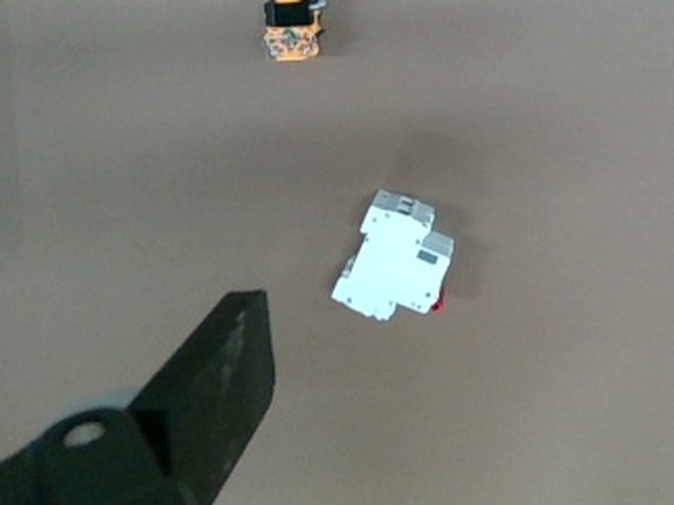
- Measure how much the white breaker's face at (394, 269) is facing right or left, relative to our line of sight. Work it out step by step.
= Normal (right, down, forward): (-0.20, 0.35, -0.92)
Result: 8 deg left
